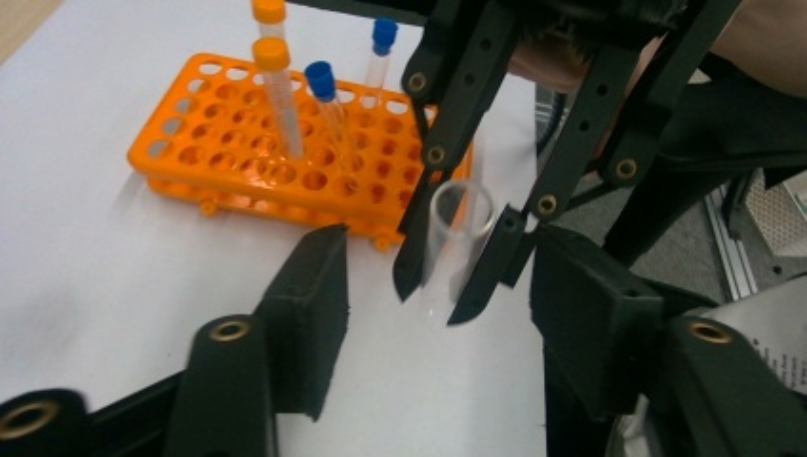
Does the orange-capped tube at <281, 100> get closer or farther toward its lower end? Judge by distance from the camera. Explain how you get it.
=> Ends: lower <295, 158>; upper <266, 38>
Axis, upper to lower (right, down, forward): (-0.05, 0.55, 0.83)
Result: Farther
